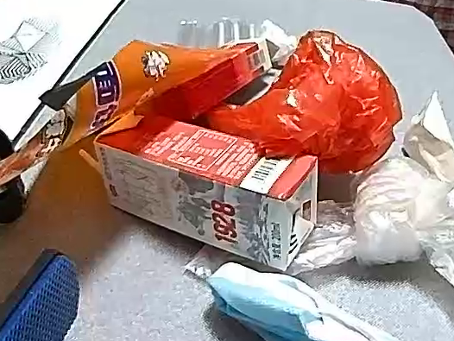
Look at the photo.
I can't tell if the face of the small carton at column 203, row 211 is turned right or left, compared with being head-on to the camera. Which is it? left
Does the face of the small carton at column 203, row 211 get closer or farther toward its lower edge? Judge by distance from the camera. farther
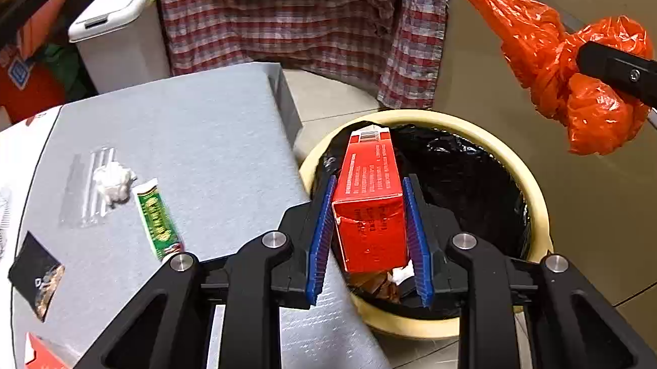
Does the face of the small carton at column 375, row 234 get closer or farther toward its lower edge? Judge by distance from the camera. farther
